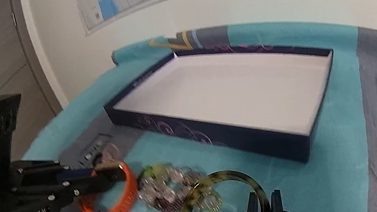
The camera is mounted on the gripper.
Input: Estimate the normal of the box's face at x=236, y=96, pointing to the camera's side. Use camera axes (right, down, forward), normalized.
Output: (-0.34, -0.79, -0.51)
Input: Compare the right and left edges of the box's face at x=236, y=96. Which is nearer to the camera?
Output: Right.
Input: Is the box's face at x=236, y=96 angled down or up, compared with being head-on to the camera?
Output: Up.
